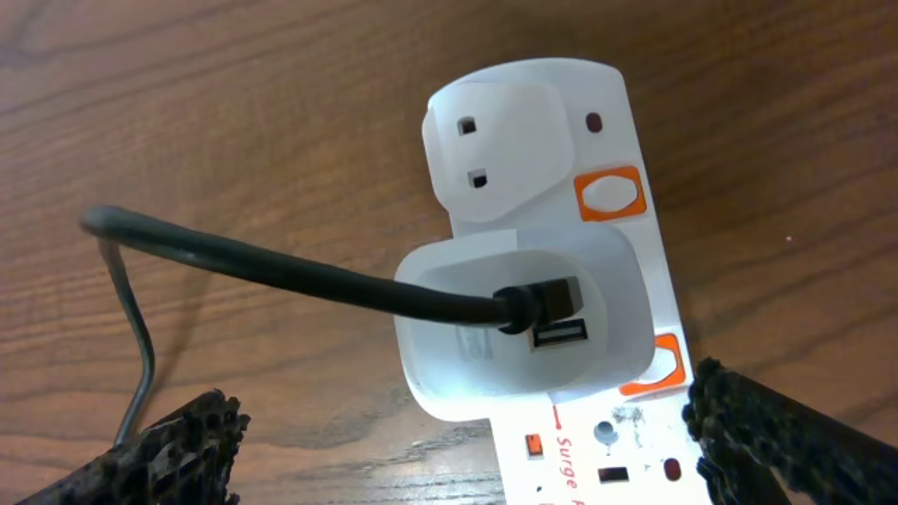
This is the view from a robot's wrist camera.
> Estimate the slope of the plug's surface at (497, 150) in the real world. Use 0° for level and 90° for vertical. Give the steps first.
Normal (right, down, forward): [-0.25, -0.02, -0.97]
Up: [-0.26, -0.02, -0.97]
Result: 1 deg
